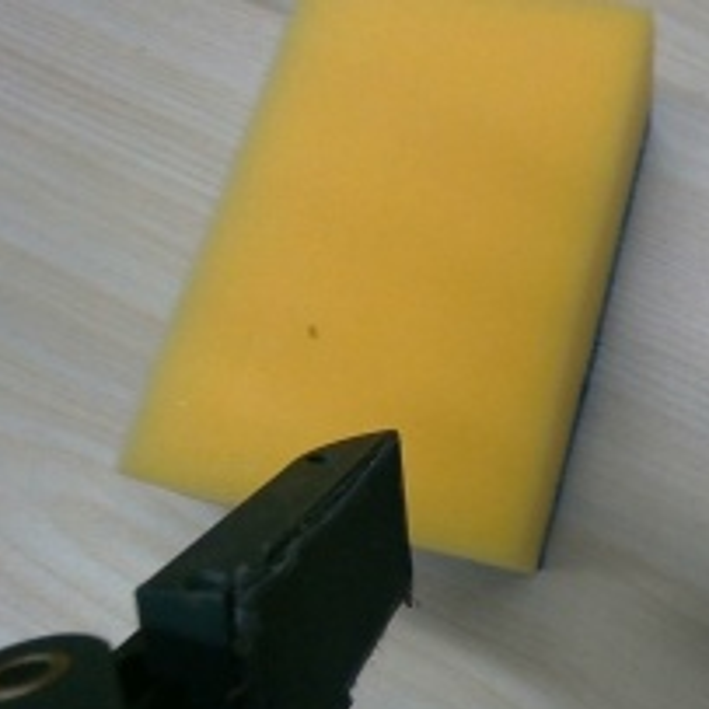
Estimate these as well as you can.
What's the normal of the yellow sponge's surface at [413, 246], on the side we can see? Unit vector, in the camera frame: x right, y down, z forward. x=-0.30, y=-0.30, z=-0.90
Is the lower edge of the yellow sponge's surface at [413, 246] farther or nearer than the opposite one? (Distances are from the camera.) nearer
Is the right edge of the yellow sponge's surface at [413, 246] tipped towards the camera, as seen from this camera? yes
